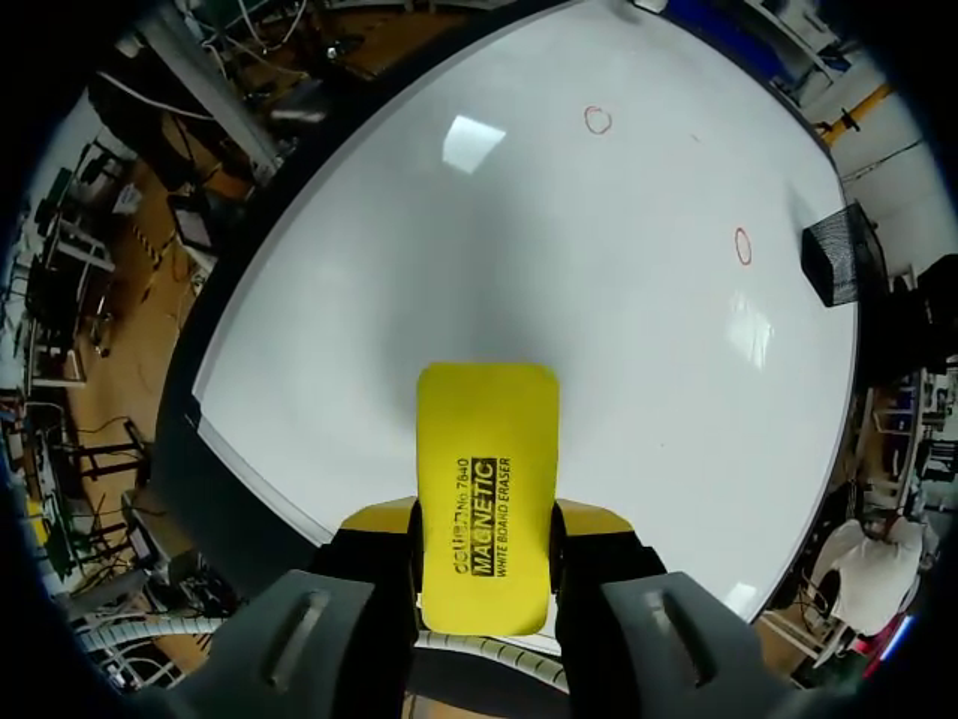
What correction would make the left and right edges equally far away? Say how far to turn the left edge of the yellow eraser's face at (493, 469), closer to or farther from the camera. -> Turn it 4 degrees farther from the camera
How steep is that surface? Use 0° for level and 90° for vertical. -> 11 degrees
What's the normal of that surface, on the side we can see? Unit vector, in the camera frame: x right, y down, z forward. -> [0.02, -0.27, -0.96]
